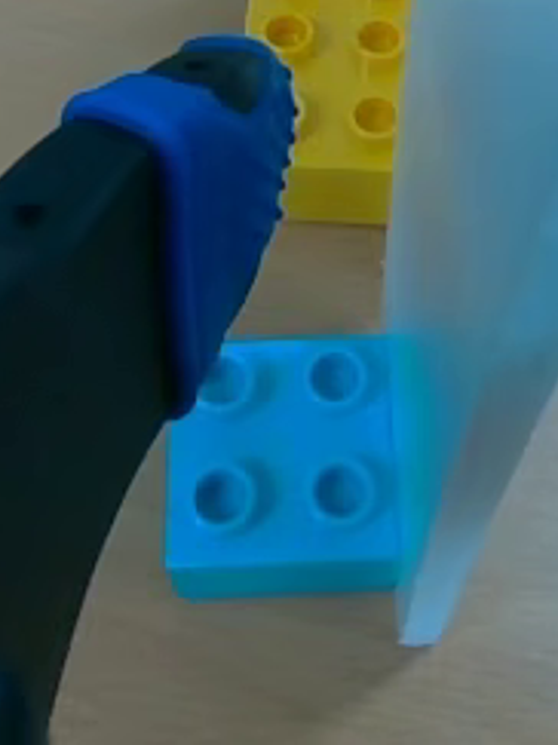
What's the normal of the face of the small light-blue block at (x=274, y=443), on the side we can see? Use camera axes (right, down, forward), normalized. [-0.02, -0.29, -0.96]
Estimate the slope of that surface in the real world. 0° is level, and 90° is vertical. 3 degrees
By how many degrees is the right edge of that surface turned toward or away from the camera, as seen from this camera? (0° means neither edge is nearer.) Toward by 1 degree
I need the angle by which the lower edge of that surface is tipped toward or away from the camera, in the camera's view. Toward by 14 degrees
